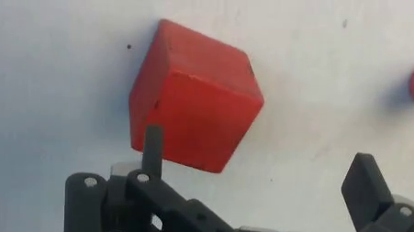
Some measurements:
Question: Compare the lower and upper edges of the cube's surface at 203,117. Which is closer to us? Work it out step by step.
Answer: Normal (right, down, forward): [0.11, 0.56, -0.82]
Result: the upper edge

